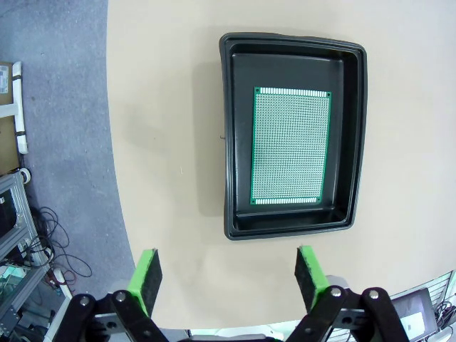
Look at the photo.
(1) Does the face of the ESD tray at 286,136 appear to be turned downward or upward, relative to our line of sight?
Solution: down
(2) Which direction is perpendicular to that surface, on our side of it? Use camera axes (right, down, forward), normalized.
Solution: (0.06, 0.30, -0.95)
